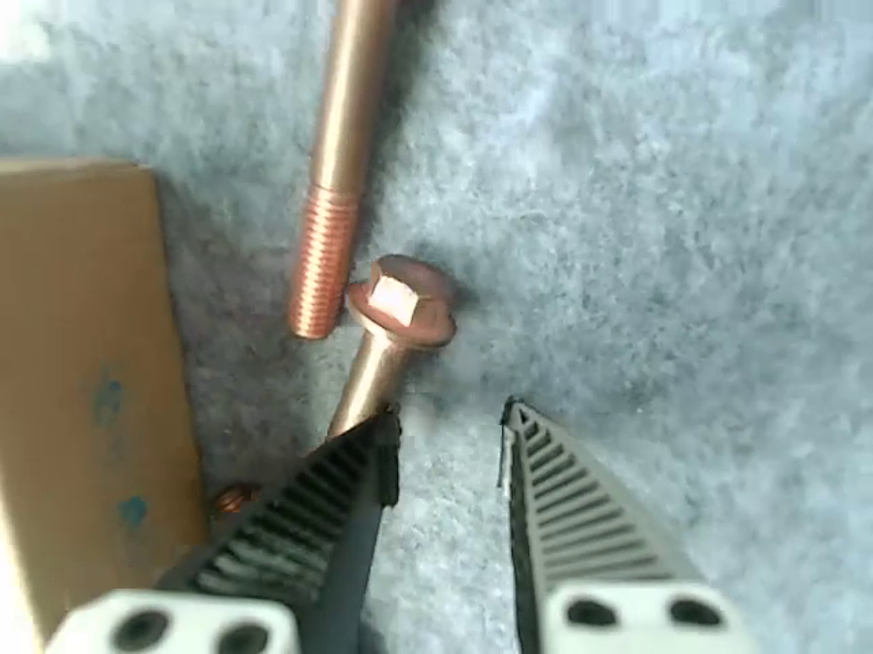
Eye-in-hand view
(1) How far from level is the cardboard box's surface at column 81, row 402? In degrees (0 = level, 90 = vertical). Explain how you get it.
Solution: Normal (right, down, forward): x=0.99, y=0.04, z=-0.12
Up: x=-0.14, y=0.33, z=-0.93
Result: 89 deg
